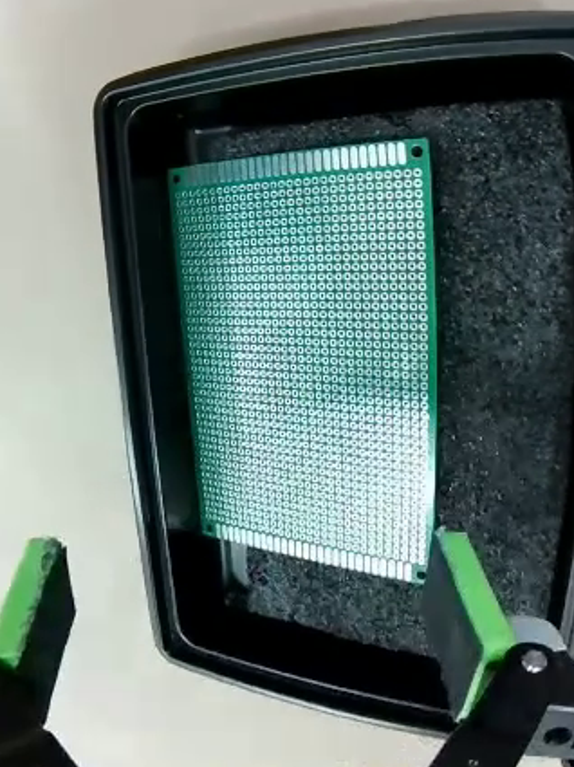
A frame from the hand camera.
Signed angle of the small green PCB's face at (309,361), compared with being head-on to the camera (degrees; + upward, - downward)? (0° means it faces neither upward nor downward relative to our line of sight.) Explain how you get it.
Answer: Normal (right, down, forward): [-0.41, 0.24, -0.88]
Result: -13
